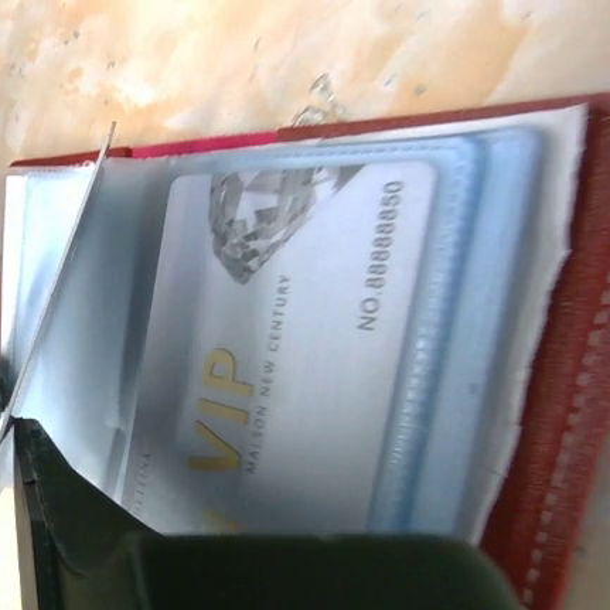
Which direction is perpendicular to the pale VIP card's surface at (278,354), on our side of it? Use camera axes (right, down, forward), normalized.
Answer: x=-0.56, y=-0.10, z=-0.83
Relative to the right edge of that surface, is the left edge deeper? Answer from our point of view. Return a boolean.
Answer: True
